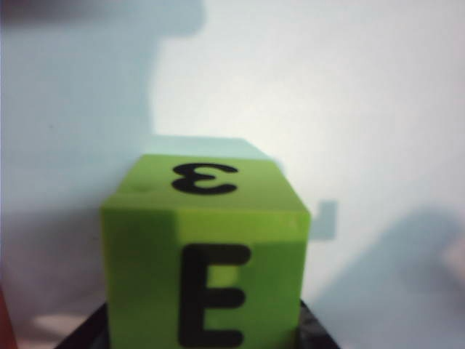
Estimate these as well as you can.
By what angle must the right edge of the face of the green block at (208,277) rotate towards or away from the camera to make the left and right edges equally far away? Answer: Turn it towards the camera by 2°
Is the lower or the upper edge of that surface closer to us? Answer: Upper
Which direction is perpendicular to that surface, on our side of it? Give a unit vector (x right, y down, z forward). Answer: [0.09, 0.26, -0.96]
